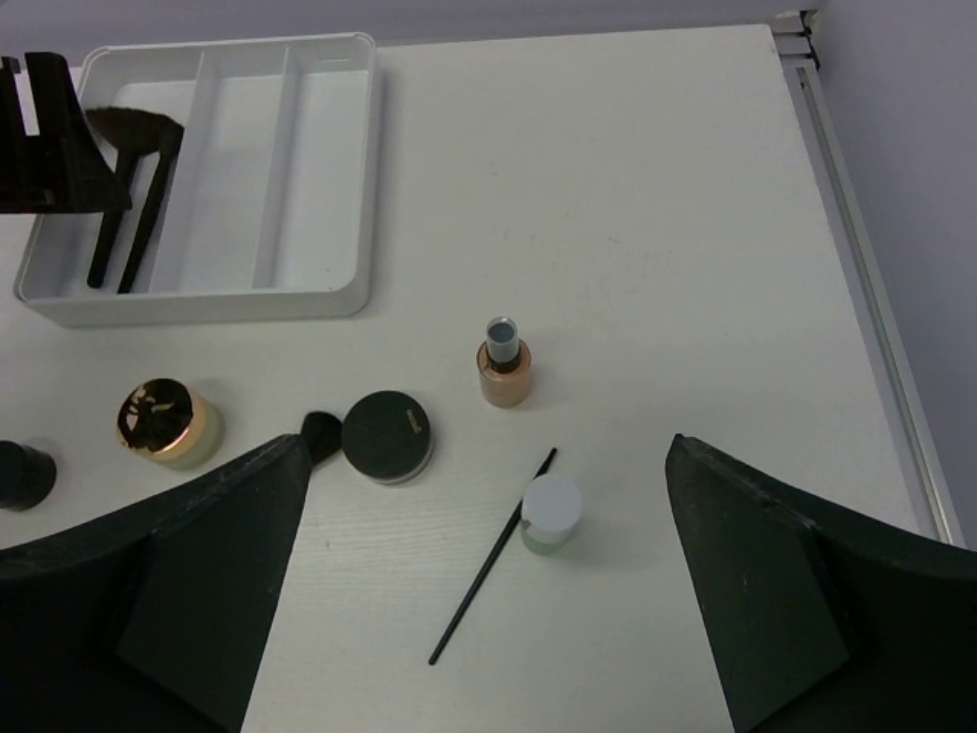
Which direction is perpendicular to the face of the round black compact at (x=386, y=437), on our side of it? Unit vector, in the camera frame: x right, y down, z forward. [-0.05, -0.29, -0.95]
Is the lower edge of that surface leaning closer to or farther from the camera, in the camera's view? Closer.
